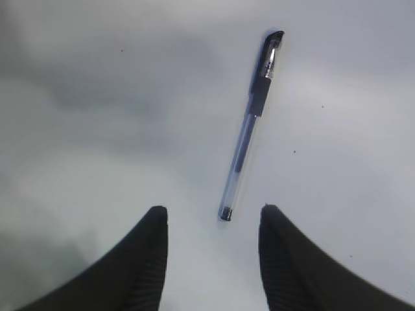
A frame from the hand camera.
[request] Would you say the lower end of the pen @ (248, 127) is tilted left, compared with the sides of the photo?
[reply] yes
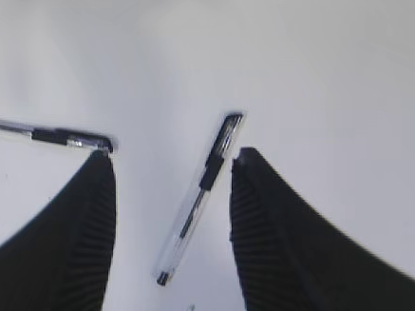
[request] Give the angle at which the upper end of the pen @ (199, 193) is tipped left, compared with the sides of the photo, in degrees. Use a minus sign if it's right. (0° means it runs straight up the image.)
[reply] -25
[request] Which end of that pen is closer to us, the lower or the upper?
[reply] upper
